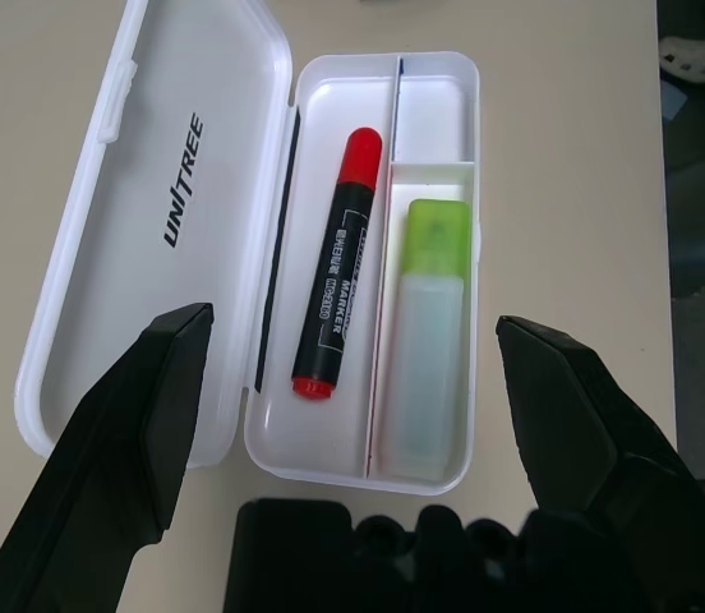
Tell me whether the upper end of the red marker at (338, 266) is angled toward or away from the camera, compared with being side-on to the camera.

away

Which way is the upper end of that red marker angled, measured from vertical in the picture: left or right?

right

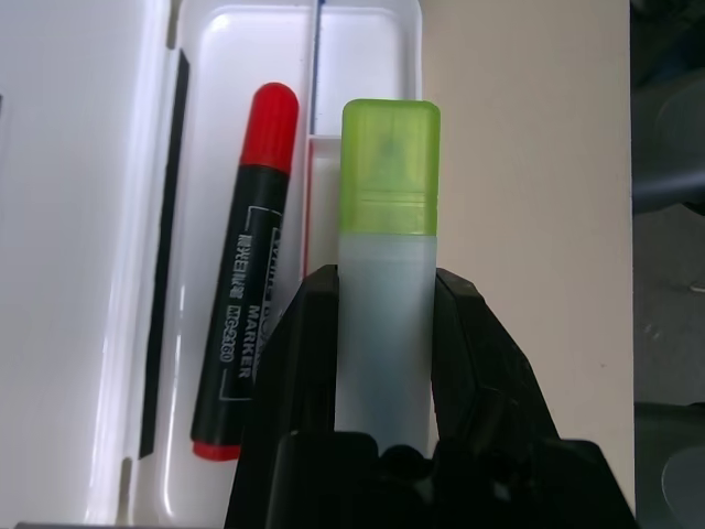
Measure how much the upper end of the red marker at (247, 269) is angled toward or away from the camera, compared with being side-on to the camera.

away by 9°

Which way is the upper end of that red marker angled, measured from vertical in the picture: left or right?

right

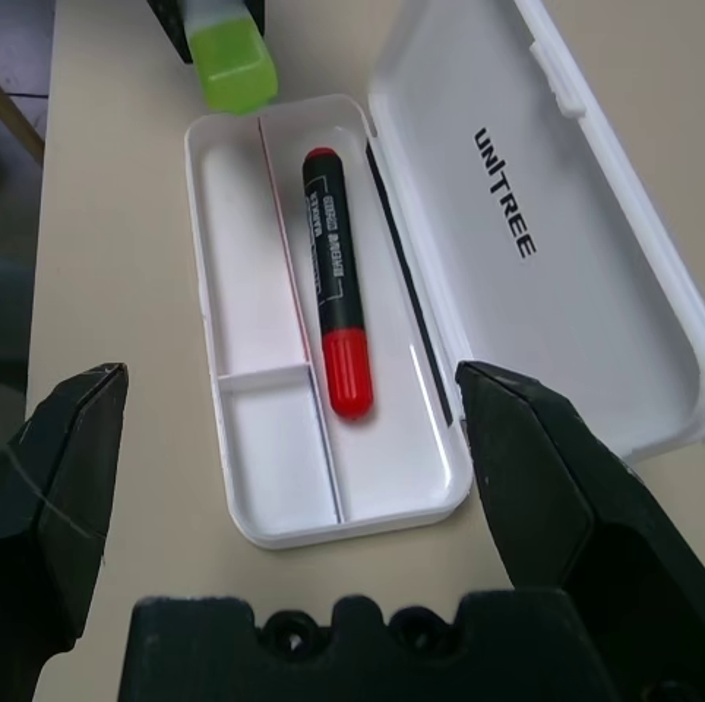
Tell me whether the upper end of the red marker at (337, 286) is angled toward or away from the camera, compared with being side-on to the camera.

away

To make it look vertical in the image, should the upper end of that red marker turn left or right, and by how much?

turn it right by 7°

